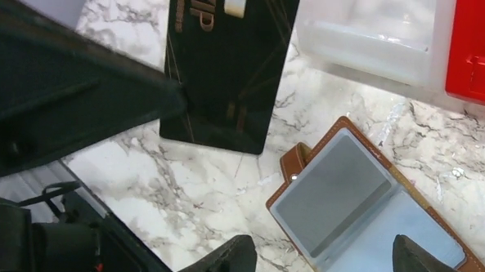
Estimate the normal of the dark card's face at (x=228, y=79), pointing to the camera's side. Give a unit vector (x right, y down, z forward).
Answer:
x=0.03, y=0.38, z=-0.92
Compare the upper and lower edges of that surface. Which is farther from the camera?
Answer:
Lower.
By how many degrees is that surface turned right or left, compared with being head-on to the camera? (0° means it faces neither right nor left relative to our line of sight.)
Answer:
0 degrees.
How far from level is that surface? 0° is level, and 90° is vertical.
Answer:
57 degrees.
